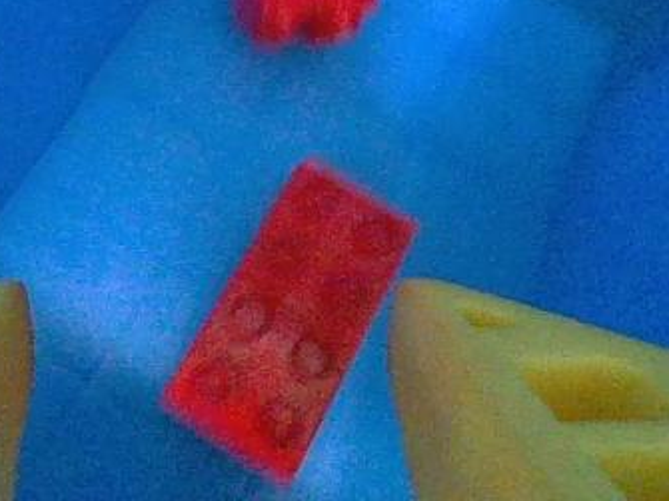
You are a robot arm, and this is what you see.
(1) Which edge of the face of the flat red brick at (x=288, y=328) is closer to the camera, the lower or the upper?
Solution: lower
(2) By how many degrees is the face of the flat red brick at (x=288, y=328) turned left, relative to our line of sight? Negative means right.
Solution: -11
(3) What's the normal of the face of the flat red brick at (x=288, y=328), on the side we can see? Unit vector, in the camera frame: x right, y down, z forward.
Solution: x=0.23, y=-0.24, z=-0.94
